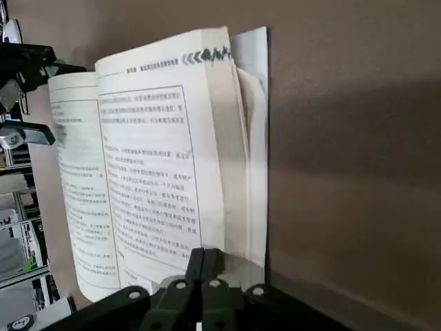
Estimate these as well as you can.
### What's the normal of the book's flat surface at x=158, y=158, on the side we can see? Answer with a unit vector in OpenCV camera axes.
x=-0.66, y=0.21, z=-0.72

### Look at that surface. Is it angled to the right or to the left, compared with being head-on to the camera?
Left.

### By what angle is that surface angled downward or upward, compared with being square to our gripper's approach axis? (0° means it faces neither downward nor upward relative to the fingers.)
9 degrees down.

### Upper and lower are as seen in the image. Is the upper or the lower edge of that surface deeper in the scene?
Lower.

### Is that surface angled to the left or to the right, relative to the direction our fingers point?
Left.

